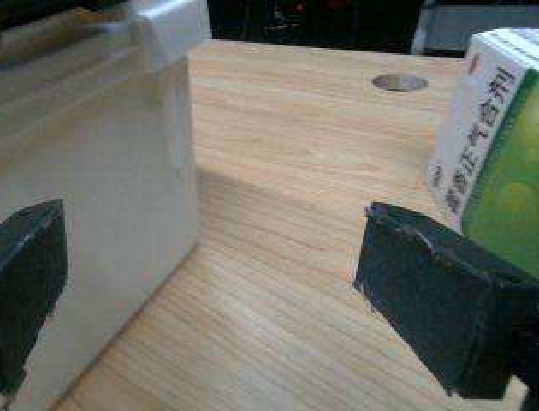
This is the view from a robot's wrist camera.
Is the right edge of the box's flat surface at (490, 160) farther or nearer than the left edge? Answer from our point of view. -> Nearer.
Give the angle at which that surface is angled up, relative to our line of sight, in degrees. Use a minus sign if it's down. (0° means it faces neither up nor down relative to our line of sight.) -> 3
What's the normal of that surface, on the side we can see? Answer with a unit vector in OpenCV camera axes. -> [-1.00, -0.01, -0.03]
